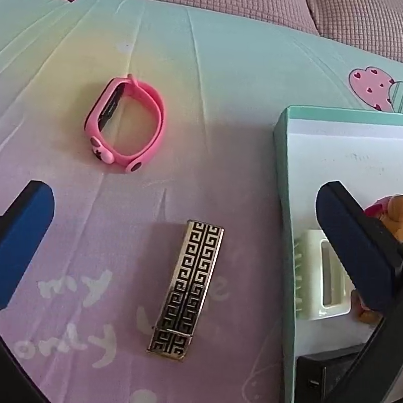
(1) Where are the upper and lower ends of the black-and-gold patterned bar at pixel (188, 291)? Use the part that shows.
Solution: (209, 223) and (164, 357)
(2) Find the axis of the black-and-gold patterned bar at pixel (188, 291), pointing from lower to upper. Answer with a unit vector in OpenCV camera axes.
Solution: [0.27, -0.90, 0.34]
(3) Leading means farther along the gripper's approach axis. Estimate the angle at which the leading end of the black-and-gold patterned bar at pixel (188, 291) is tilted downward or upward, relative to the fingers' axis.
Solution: Up by 36°.
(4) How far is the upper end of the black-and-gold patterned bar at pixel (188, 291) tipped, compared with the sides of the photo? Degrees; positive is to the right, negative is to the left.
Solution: 19
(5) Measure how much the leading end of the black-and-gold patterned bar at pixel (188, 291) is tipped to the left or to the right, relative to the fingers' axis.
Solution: Right by 21°.
